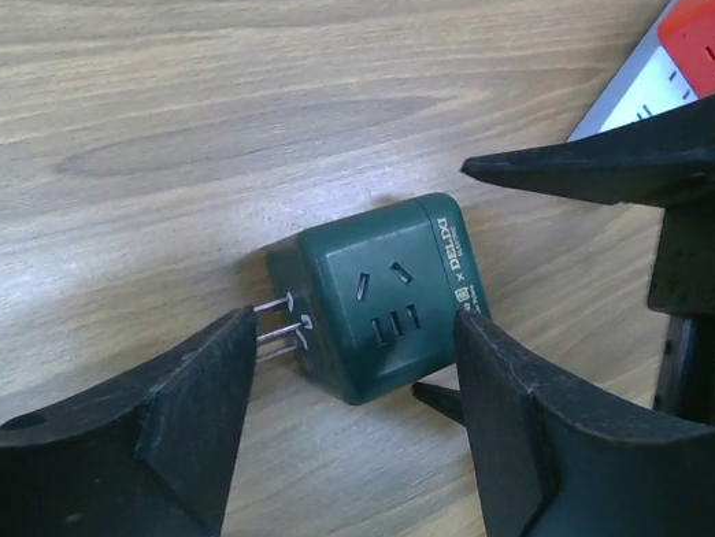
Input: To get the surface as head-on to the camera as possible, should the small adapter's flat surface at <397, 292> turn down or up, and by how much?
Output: 0°.
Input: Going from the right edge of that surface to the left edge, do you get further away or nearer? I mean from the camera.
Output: Nearer.
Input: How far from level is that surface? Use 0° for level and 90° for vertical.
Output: 0°.
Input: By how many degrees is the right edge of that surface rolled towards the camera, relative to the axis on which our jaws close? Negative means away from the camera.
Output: -23
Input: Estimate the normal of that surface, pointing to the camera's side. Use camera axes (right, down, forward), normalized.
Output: (0.36, -0.05, -0.93)
